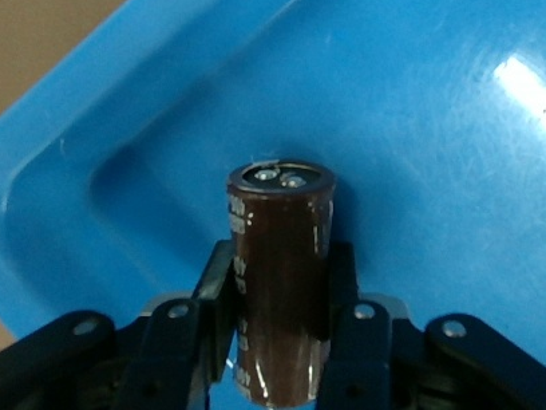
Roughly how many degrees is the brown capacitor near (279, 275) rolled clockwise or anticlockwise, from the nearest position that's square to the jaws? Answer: Clockwise by 2°.
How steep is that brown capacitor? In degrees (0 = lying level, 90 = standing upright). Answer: 1°.
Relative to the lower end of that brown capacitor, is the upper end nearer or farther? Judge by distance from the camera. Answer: Nearer.
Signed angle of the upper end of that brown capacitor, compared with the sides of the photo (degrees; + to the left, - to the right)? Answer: 0
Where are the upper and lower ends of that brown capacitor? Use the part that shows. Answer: (279, 161) and (279, 407)
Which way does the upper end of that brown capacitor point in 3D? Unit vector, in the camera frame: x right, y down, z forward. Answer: x=-0.01, y=-0.93, z=-0.38
